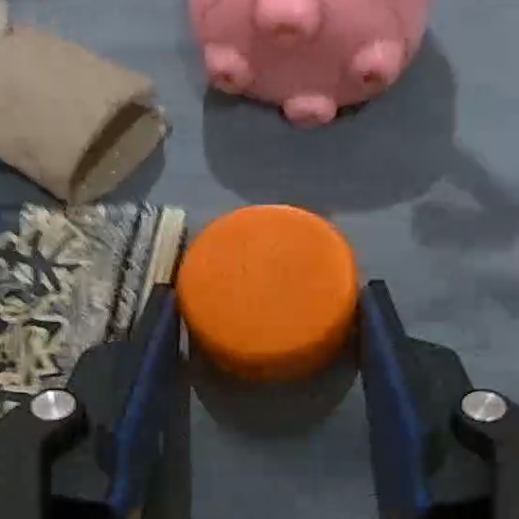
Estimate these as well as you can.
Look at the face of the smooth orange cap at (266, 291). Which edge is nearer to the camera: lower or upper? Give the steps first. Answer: Normal (right, down, forward): x=-0.08, y=-0.47, z=-0.88
Result: The lower edge
